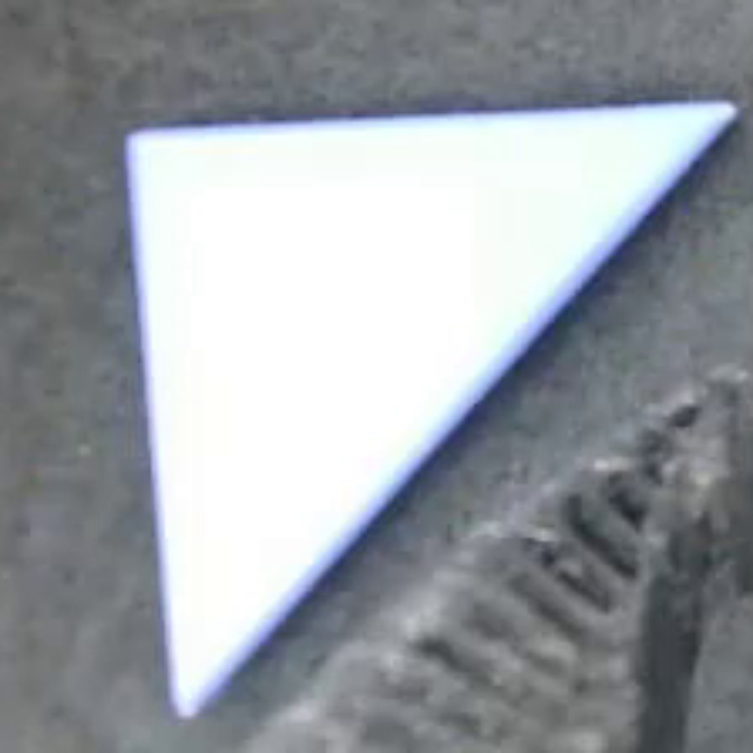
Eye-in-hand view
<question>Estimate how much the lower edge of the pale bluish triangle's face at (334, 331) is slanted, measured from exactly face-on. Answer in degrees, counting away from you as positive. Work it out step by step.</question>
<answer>Normal (right, down, forward): [-0.25, 0.10, -0.96]
Result: 4</answer>
